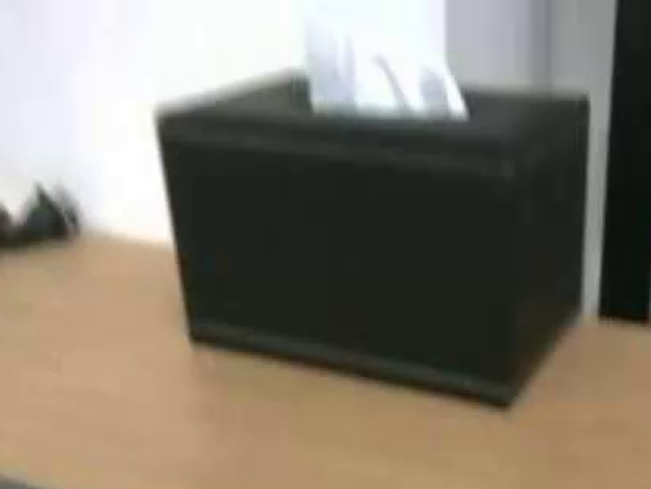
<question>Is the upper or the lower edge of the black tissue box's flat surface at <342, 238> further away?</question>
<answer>Lower</answer>
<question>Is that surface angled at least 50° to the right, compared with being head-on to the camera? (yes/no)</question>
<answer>No</answer>
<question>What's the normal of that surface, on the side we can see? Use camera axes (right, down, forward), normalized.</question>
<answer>(-0.53, 0.23, -0.82)</answer>
